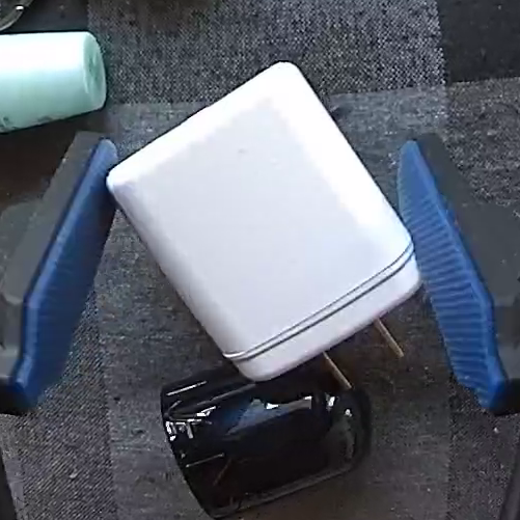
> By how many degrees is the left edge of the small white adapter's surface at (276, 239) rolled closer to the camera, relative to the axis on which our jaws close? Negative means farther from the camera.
-3
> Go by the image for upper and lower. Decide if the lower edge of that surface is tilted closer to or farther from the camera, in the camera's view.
farther
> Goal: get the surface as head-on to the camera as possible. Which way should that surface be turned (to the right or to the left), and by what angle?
turn it 1 degree right
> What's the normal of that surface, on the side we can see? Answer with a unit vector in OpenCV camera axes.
x=-0.05, y=0.23, z=-0.97
